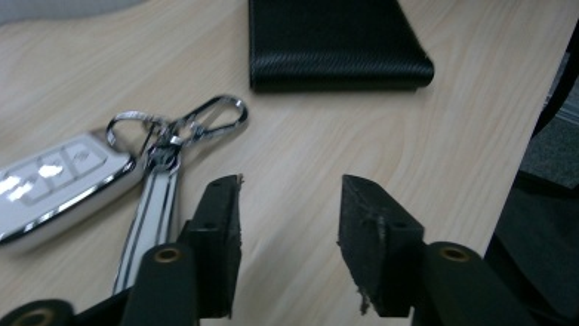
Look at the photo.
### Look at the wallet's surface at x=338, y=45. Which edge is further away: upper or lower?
Upper.

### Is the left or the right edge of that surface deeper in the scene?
Right.

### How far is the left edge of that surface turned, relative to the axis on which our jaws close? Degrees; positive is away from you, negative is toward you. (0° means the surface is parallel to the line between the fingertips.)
-1

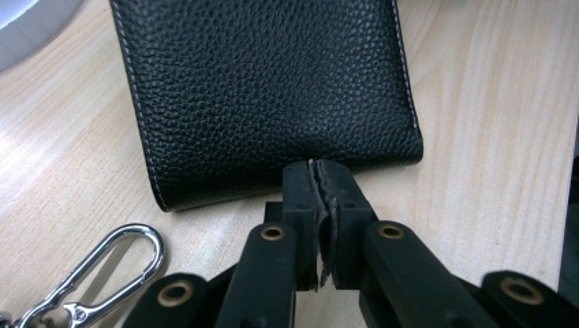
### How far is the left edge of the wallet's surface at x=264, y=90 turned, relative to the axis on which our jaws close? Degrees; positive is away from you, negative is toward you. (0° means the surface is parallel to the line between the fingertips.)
-6

